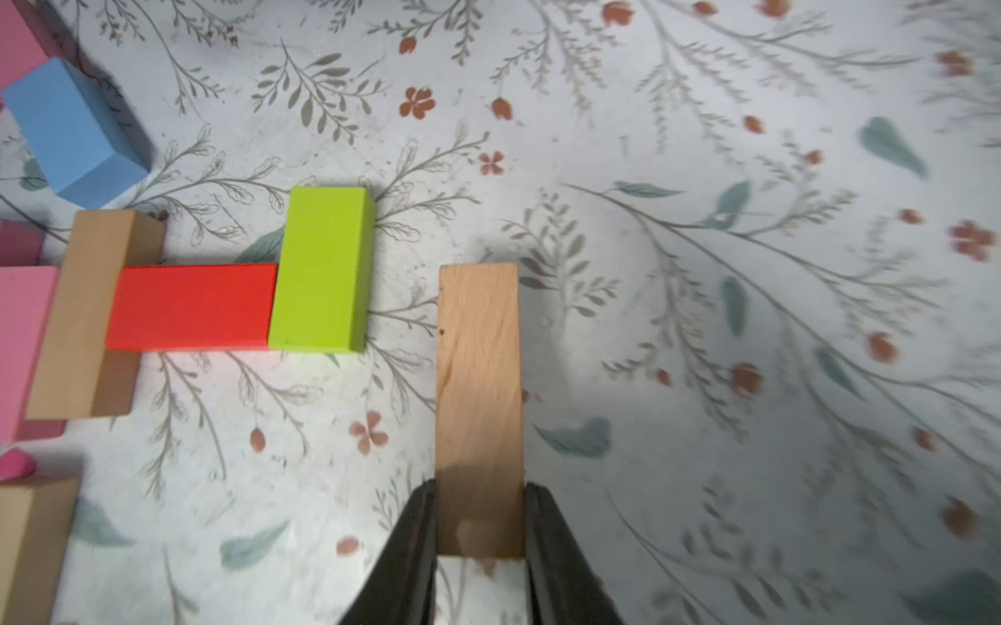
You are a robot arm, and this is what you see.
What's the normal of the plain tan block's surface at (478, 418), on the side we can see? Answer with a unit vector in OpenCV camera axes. x=-0.01, y=-0.27, z=-0.96
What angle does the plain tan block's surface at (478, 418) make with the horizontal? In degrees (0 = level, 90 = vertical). 4°
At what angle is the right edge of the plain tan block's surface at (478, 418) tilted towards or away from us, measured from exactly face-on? 4° towards us
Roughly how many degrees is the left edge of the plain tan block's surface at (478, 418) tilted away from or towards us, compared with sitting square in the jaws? 3° away from us
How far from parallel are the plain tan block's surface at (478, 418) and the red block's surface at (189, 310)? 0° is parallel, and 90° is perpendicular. 5°
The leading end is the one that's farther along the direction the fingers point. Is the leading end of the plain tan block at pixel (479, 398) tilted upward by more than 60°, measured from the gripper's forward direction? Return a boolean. False
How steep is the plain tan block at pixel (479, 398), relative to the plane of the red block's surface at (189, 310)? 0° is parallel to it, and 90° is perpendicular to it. 5°
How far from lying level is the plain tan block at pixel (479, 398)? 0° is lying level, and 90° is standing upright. 4°
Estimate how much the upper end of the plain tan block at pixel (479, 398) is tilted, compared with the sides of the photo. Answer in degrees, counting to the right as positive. -2
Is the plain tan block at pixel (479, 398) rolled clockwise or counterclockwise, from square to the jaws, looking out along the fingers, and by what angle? 4° counterclockwise
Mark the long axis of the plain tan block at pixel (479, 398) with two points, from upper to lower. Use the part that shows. (475, 264) and (483, 558)
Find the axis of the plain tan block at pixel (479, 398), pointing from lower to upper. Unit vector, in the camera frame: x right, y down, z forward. x=-0.05, y=-0.96, z=0.28
